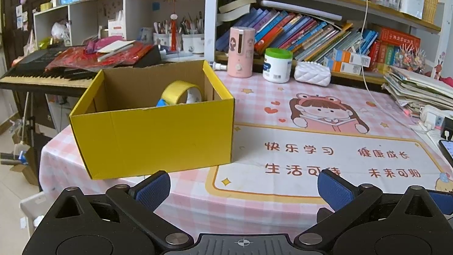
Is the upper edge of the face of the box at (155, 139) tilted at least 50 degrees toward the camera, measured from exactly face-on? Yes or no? no
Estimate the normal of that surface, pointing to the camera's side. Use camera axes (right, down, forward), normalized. [0.27, 0.52, -0.81]
